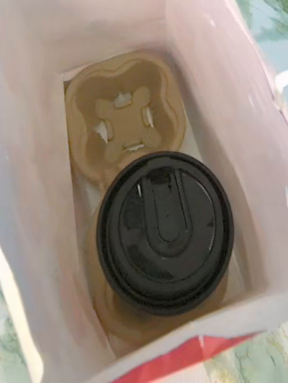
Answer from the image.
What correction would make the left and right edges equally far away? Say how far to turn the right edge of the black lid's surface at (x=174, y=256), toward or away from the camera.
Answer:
Turn it toward the camera by 6°.
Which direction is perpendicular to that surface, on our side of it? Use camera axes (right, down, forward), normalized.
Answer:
x=0.05, y=-0.16, z=-0.99
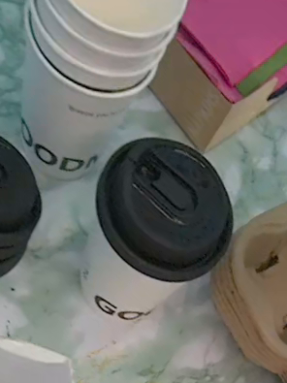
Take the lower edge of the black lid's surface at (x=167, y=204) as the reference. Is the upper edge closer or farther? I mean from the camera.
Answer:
Farther.
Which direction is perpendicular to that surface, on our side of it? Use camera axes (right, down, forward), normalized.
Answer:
x=0.34, y=-0.50, z=-0.80
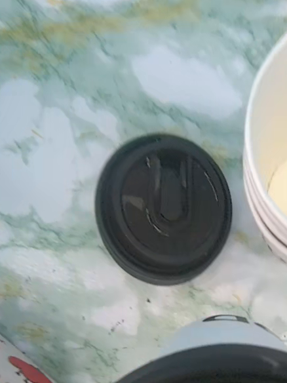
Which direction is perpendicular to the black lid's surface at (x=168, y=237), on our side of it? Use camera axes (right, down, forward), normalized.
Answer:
x=0.14, y=-0.17, z=-0.97
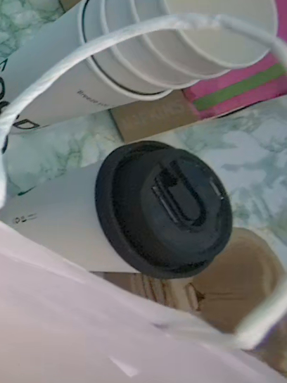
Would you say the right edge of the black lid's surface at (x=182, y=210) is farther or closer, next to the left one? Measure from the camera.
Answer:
Farther.
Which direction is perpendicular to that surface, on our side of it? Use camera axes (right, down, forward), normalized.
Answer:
x=0.78, y=-0.18, z=-0.60
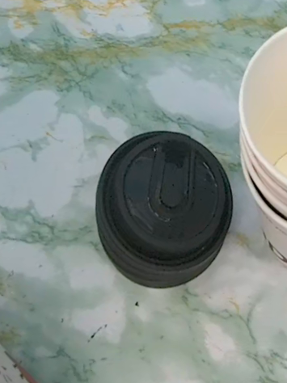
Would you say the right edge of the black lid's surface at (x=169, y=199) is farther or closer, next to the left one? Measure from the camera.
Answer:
Farther.
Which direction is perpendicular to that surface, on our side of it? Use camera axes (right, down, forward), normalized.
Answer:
x=0.13, y=-0.32, z=-0.94
